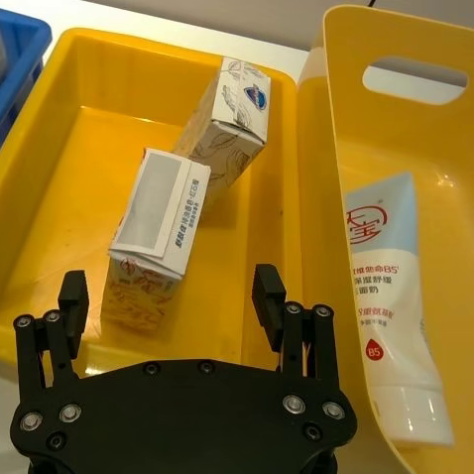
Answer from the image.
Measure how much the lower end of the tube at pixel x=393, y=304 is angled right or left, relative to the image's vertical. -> 8 deg right.
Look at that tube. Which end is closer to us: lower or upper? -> The lower end.
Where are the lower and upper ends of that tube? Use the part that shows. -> x=412, y=447 and x=376, y=178
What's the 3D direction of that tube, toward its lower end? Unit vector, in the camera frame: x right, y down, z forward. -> x=-0.08, y=0.85, z=-0.53
